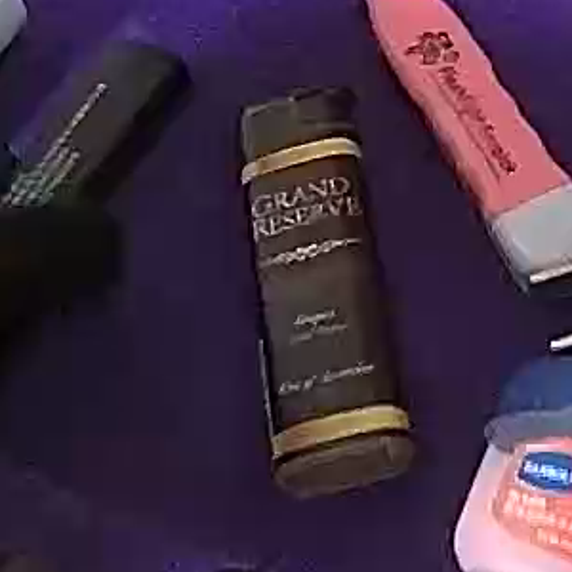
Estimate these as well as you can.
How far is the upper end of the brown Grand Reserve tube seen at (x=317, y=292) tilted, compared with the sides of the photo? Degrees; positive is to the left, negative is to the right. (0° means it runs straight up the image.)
9

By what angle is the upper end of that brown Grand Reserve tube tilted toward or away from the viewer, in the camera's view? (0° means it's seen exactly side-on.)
Away from the viewer by 34°

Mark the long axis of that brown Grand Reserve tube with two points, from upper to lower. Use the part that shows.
(x=288, y=92) and (x=350, y=491)

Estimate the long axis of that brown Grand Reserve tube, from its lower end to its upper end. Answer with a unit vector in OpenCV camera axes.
[-0.12, -0.82, 0.56]

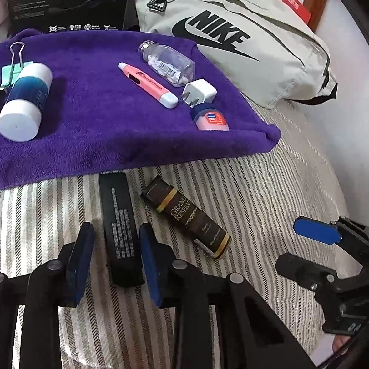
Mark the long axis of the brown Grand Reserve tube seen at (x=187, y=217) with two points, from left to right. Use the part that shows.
(x=146, y=185) and (x=227, y=249)

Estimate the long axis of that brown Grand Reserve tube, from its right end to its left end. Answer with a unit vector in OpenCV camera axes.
[-0.79, -0.60, -0.06]

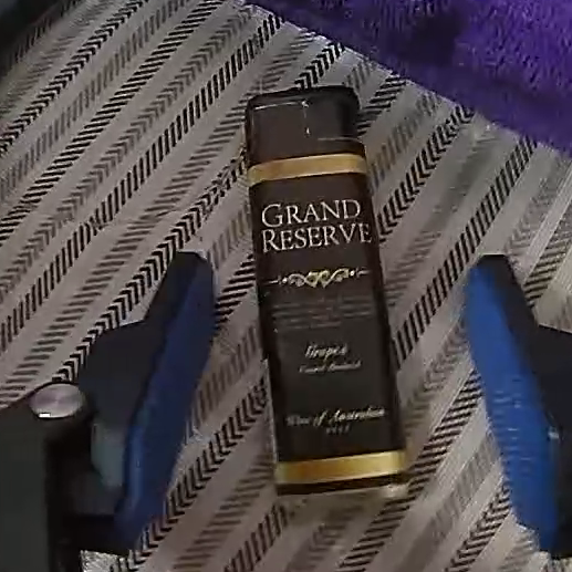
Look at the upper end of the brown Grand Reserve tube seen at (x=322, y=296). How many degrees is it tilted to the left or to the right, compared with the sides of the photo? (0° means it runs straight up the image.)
To the left by 7°

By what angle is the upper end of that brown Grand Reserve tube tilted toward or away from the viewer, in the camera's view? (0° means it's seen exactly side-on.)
Away from the viewer by 14°

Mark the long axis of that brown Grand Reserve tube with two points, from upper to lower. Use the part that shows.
(x=299, y=90) and (x=348, y=499)

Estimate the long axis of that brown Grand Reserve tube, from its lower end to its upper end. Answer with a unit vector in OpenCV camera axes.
[-0.09, -0.96, 0.25]

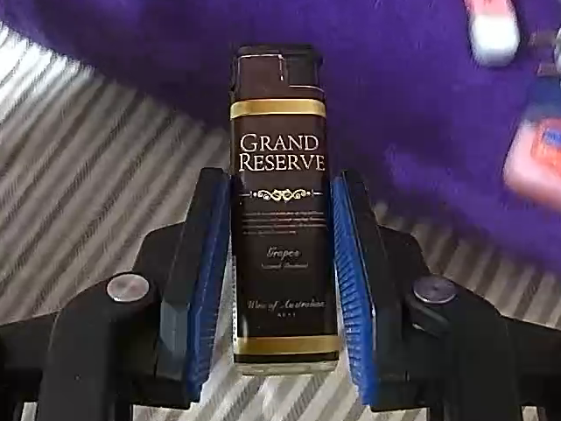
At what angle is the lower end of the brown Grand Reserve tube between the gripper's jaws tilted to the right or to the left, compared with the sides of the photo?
To the right by 1°

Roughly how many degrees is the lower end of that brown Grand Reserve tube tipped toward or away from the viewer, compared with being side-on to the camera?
Toward the viewer by 11°

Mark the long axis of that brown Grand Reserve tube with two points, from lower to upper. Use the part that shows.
(x=285, y=373) and (x=278, y=45)

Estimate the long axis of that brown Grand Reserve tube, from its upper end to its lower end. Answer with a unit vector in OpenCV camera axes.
[0.02, 0.98, -0.17]

